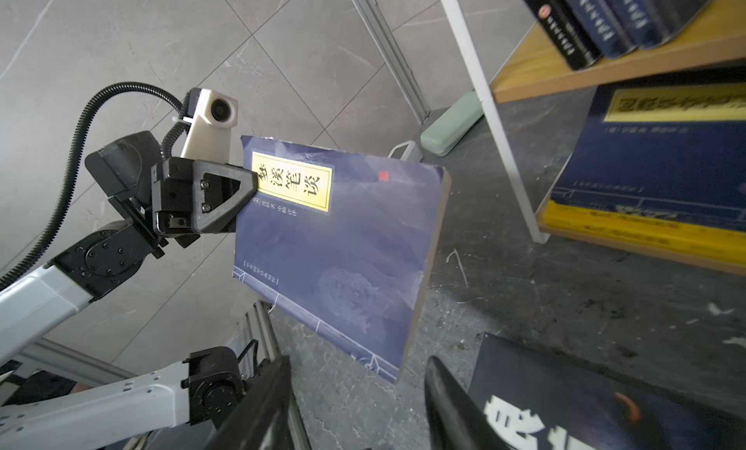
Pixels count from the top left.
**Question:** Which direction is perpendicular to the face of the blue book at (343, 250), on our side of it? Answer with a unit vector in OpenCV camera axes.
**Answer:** x=-0.48, y=0.03, z=-0.88

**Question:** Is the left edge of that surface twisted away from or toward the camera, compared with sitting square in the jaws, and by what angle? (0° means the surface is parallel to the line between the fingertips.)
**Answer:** 33 degrees away.

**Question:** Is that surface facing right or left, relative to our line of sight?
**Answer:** Left.

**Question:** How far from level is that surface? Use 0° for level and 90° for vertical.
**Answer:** 43 degrees.

